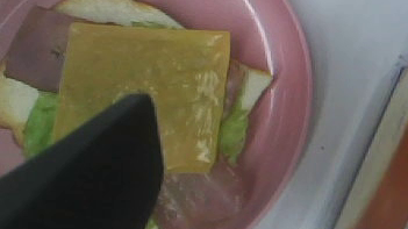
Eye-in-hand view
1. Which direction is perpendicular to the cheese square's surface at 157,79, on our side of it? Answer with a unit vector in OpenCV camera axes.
[0.02, -0.03, -1.00]
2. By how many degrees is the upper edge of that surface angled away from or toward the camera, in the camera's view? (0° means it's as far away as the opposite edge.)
Away from the camera by 5°
